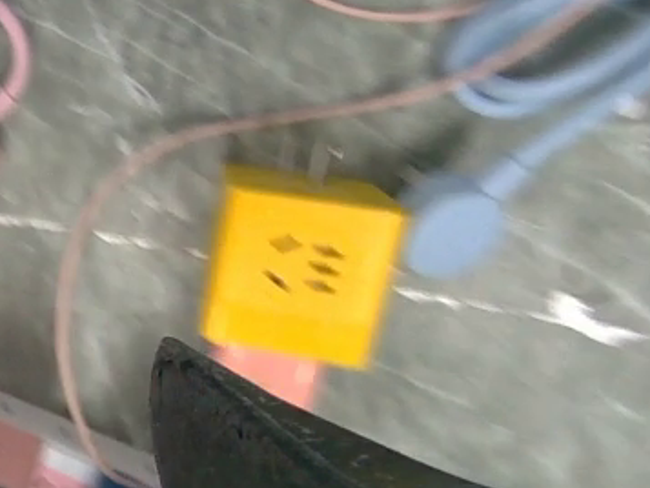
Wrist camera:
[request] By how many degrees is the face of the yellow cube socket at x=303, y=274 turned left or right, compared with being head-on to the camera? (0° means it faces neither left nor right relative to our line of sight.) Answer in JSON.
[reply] {"direction": "right", "degrees": 8}
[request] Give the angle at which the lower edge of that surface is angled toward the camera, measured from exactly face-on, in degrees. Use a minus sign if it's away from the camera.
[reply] -17
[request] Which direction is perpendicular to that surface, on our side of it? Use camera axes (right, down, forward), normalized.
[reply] x=0.15, y=0.25, z=-0.96
